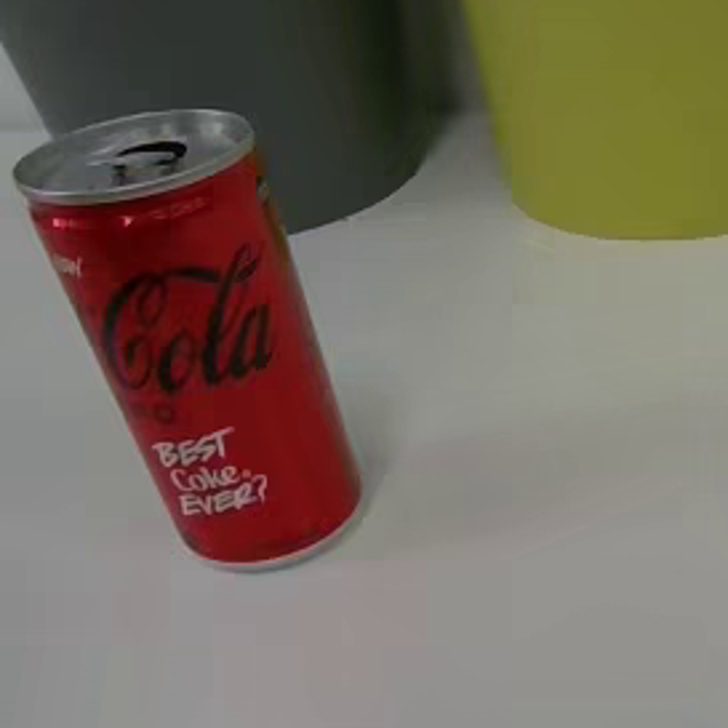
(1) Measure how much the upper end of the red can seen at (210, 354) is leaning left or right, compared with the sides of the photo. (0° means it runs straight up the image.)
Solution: left by 21 deg
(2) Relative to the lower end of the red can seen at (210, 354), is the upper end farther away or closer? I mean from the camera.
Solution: closer
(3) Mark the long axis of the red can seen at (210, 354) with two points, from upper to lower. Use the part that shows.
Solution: (119, 119) and (290, 559)
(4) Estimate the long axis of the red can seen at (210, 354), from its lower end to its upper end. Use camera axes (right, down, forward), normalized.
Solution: (-0.22, -0.86, -0.47)
